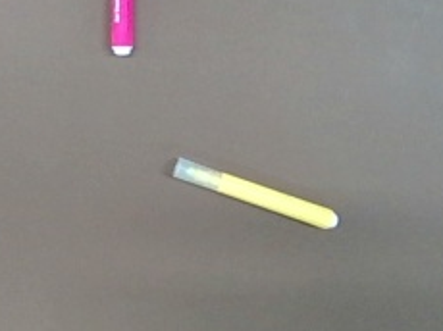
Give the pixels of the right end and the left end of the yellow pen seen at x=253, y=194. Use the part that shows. x=338, y=223 and x=172, y=166
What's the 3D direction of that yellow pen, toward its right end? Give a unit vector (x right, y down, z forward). (0.92, 0.32, 0.22)
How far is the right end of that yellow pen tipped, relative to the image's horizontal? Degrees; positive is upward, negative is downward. -19
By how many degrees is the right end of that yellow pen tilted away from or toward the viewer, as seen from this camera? 16 deg away
